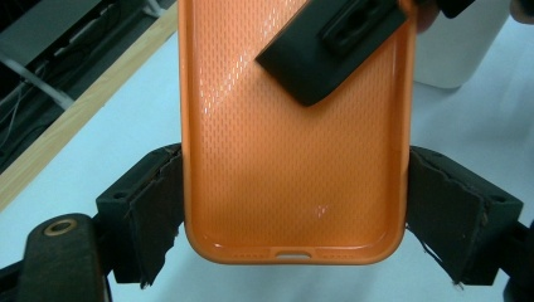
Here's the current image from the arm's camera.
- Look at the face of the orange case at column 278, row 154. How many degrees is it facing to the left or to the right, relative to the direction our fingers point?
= to the left by 1°
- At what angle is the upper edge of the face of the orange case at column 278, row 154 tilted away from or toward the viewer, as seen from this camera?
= away from the viewer by 2°
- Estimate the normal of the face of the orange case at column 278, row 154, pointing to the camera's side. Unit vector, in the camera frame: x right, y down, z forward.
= x=-0.02, y=-0.04, z=-1.00
